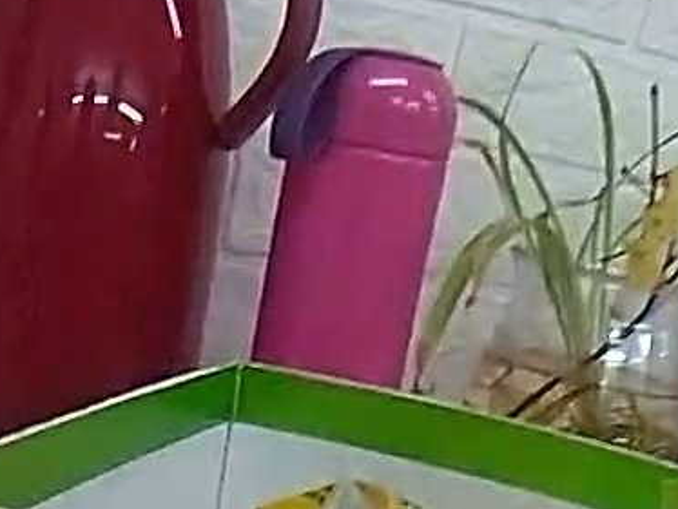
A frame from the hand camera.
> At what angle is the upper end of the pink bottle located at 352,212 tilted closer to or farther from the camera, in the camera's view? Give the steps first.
Ends: upper 383,48; lower 323,380
Axis, lower to upper (right, down, forward): [0.15, -0.98, -0.10]
Result: Closer to the camera by 4 degrees.
